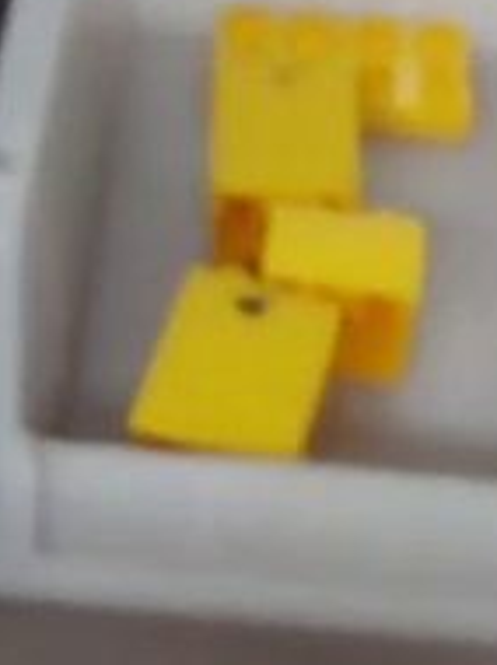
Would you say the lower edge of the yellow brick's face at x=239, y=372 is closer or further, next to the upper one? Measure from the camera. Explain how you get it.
Normal (right, down, forward): (0.01, -0.56, -0.83)
Result: Closer
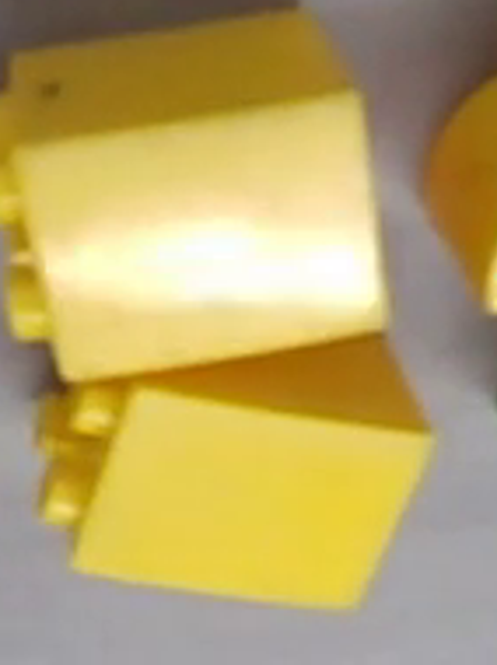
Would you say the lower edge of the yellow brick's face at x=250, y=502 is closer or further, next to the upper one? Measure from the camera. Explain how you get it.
Normal (right, down, forward): (0.14, 0.52, -0.84)
Result: Further
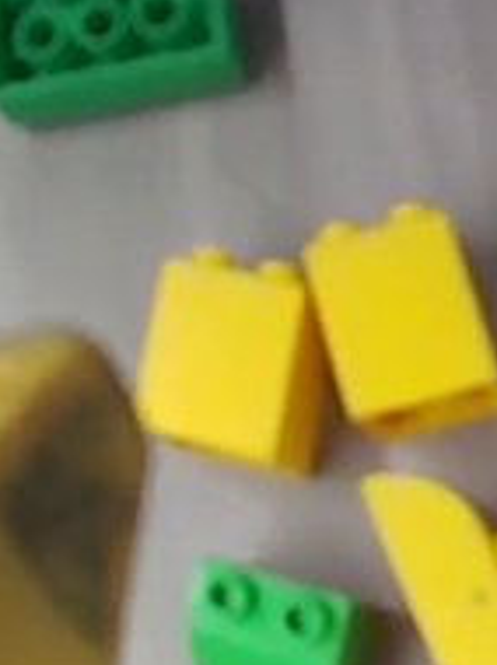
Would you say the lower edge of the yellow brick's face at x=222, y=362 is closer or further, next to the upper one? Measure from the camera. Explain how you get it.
Normal (right, down, forward): (-0.27, -0.24, -0.93)
Result: Closer
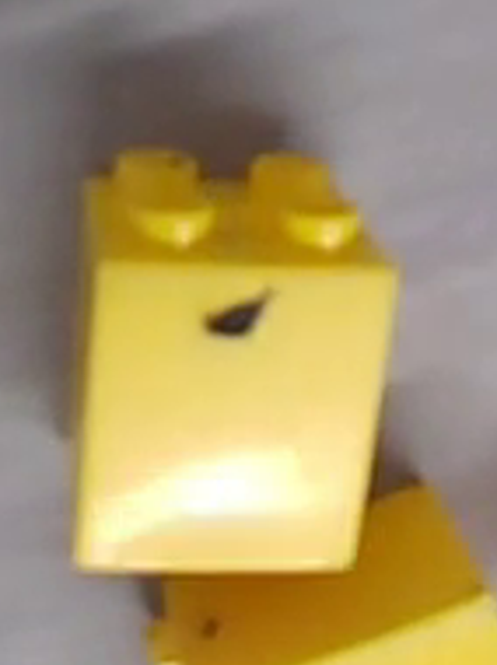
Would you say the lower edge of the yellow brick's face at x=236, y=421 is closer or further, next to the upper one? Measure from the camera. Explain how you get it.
Normal (right, down, forward): (0.15, 0.40, -0.91)
Result: Further
